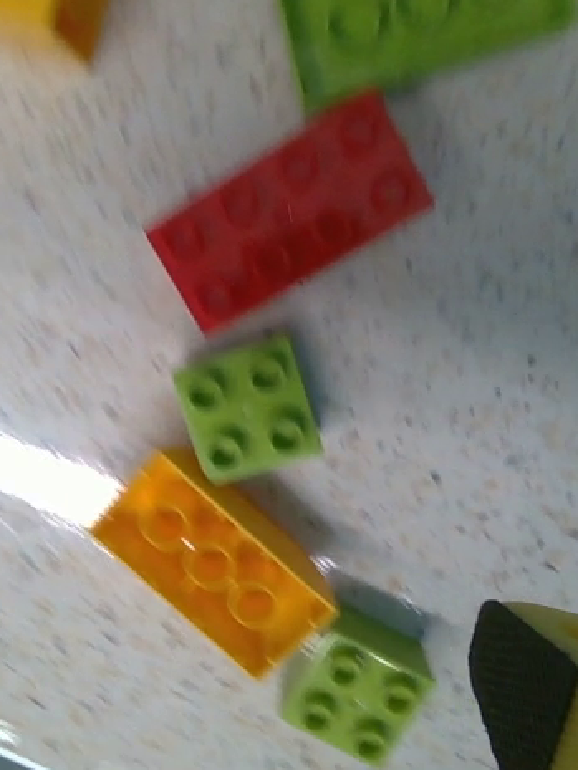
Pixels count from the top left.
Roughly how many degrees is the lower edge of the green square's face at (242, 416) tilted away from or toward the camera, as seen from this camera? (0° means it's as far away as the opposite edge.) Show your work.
Normal (right, down, forward): [-0.03, 0.11, -0.99]
Result: away by 9°
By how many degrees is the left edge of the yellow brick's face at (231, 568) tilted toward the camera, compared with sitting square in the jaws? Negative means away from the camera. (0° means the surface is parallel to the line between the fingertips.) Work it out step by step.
Normal (right, down, forward): [-0.03, 0.15, -0.99]
Line between the fingertips: [0.99, -0.01, 0.12]
Result: -9
